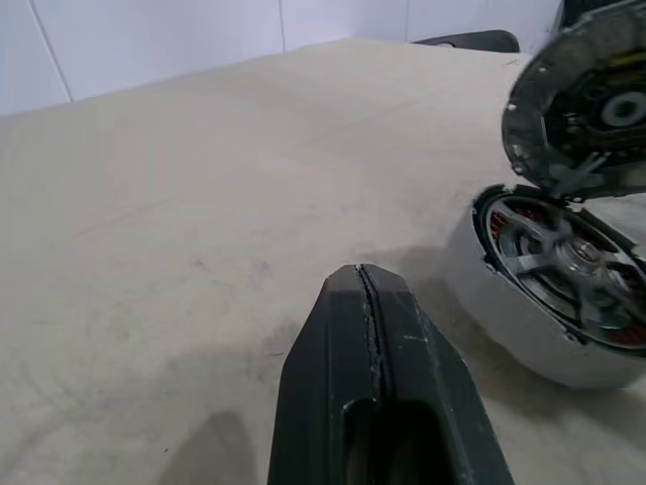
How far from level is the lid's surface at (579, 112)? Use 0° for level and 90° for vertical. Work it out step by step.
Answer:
Normal (right, down, forward): (-0.47, 0.58, -0.67)
Up: (-0.03, -0.81, -0.58)
Result: 86 degrees
